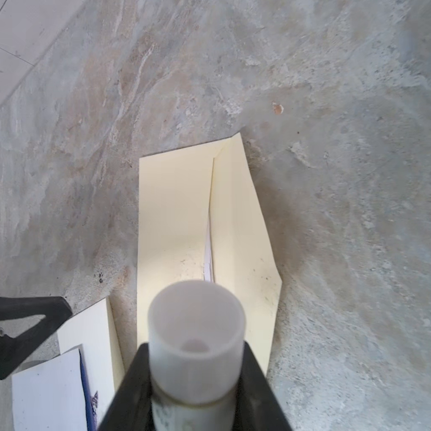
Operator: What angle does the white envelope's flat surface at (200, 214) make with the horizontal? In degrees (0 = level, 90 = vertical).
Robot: 2°
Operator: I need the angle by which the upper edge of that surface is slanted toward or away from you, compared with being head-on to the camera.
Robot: away from me by 4°
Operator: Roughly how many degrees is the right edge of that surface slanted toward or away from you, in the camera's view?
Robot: toward me by 32°
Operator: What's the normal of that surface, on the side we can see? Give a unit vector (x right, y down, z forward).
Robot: x=-0.49, y=-0.06, z=-0.87
